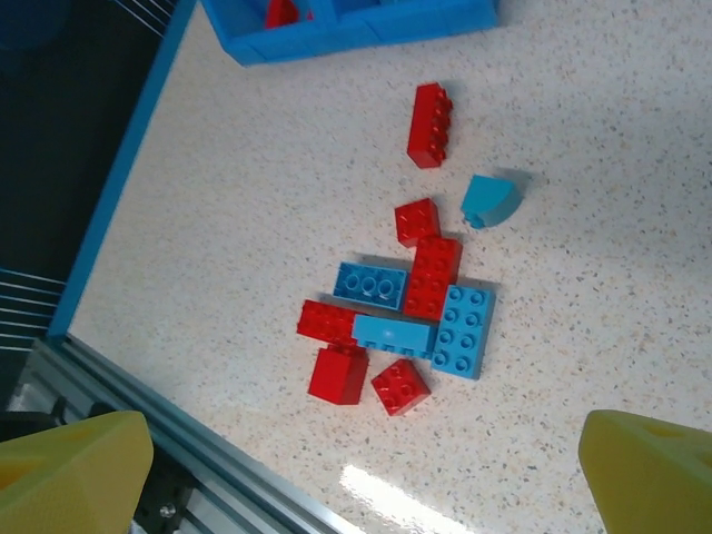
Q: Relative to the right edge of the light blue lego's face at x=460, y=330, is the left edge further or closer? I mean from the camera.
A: Further
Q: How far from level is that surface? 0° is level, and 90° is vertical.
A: 2°
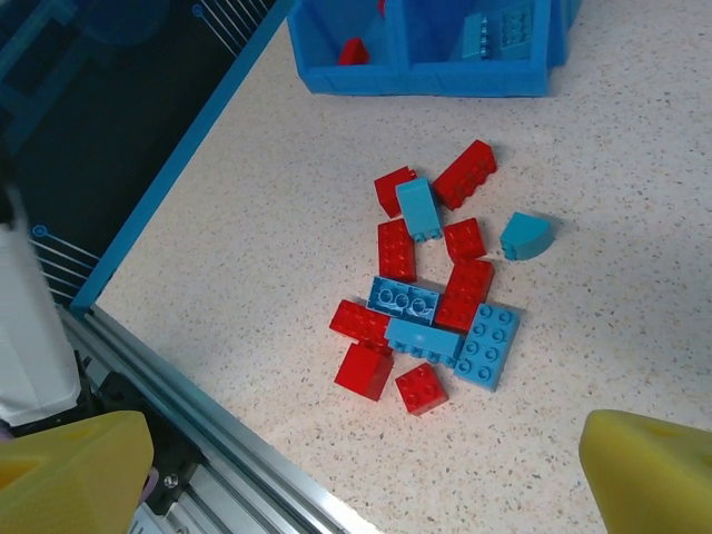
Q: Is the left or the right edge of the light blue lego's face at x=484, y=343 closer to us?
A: The right edge
